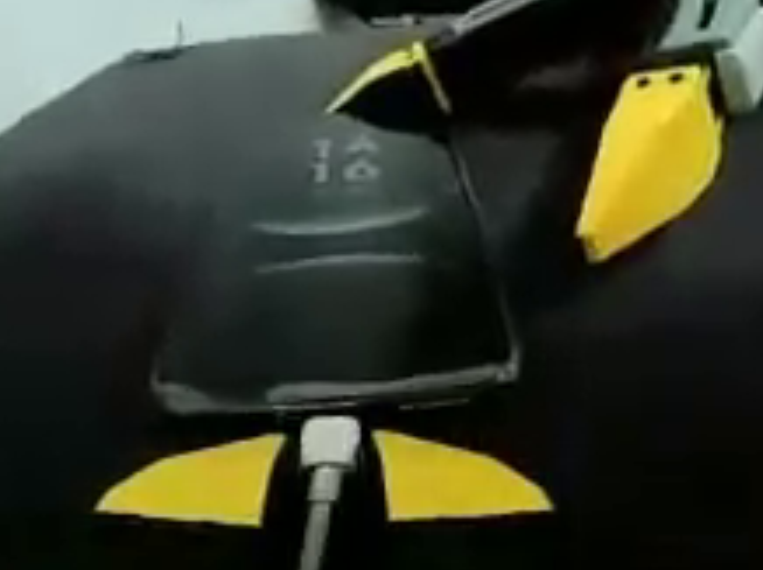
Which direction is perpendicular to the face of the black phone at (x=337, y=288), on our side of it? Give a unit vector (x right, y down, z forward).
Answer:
[-0.09, -0.84, -0.53]
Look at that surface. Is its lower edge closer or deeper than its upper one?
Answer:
closer
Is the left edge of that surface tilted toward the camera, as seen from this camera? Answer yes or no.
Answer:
no
